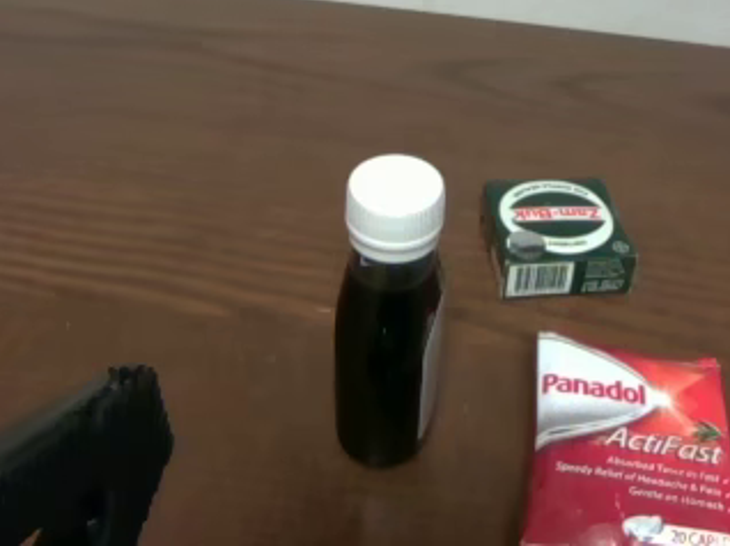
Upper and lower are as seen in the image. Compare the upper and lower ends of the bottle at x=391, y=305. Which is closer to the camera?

the upper end

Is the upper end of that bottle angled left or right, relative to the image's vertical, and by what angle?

5 degrees right

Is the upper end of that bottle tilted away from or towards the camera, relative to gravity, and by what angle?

7 degrees away from the camera

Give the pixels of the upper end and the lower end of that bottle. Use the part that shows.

x=403, y=156 and x=378, y=466

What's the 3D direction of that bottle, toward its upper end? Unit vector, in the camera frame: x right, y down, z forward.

(0.04, -0.81, -0.59)

